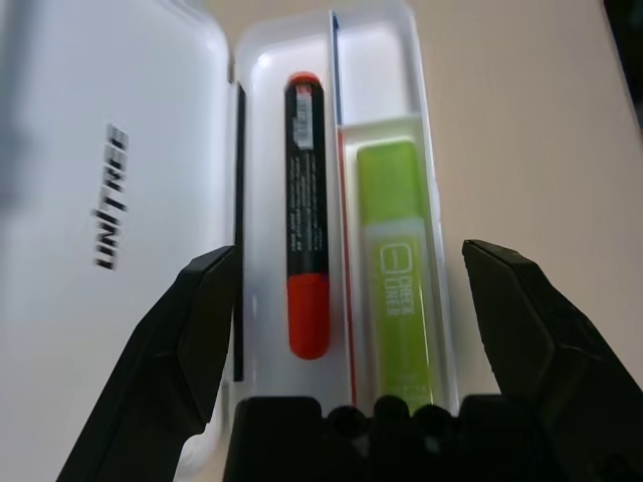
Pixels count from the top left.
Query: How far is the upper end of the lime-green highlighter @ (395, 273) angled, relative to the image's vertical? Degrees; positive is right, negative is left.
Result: -3
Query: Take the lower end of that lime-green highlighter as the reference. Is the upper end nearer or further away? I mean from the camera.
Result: further away
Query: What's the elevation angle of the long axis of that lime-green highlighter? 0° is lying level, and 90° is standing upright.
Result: 1°
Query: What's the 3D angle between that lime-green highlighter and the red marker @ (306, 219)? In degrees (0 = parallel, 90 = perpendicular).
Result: 3°
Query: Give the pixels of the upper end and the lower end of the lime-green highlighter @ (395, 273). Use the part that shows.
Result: (389, 142) and (401, 411)
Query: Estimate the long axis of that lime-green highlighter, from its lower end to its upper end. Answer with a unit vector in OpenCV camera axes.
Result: (0.00, -0.97, 0.26)
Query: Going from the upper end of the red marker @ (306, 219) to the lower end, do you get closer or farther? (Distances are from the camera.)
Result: closer
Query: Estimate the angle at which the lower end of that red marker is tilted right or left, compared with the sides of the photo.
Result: right by 2°
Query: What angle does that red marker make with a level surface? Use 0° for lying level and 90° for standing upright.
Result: 1°
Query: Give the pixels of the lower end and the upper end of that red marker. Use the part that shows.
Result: (310, 359) and (302, 73)
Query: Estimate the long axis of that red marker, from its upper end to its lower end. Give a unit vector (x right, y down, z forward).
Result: (0.04, 0.97, -0.23)
